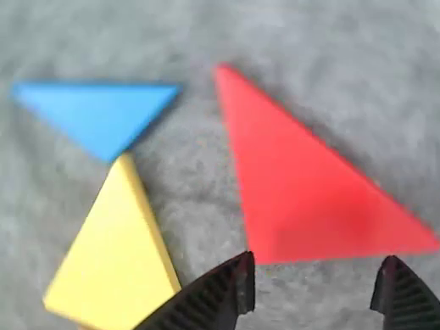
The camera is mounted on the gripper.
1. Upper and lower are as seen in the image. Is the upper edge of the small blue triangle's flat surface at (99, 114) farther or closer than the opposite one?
closer
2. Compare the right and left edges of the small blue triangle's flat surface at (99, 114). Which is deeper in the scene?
left
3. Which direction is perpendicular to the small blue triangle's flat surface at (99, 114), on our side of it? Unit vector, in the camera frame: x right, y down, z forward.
[-0.13, 0.36, -0.92]
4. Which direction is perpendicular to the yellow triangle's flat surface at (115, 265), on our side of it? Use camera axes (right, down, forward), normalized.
[-0.12, 0.33, -0.94]
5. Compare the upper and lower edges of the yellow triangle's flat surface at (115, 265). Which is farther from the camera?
lower
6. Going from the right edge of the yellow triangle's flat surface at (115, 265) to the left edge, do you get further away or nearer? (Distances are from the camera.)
further away
